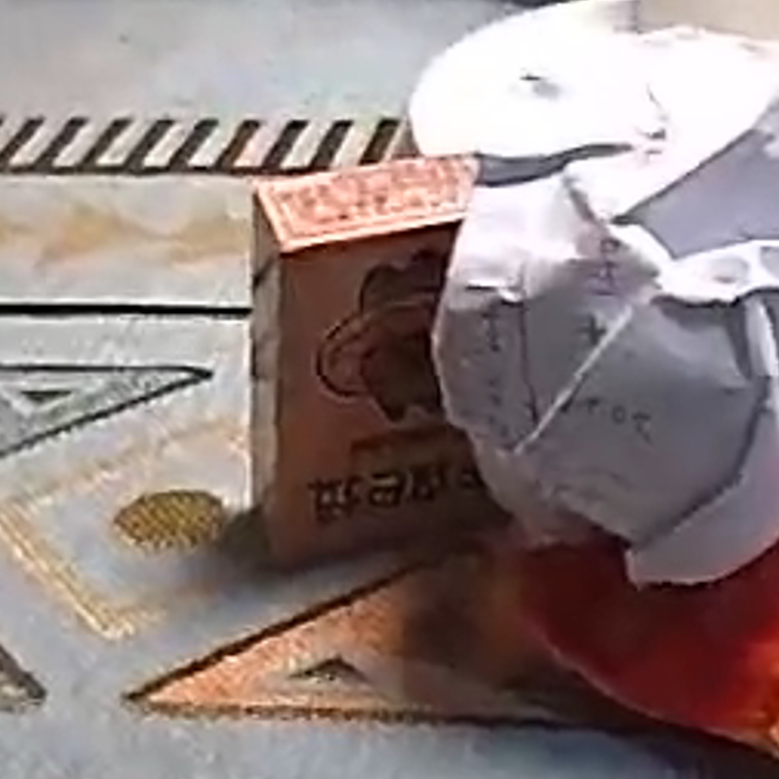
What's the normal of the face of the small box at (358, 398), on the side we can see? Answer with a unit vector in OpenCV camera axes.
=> [0.23, 0.56, -0.79]
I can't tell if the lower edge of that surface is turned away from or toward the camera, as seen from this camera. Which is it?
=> Away.
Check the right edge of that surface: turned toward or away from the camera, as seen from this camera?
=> Away.
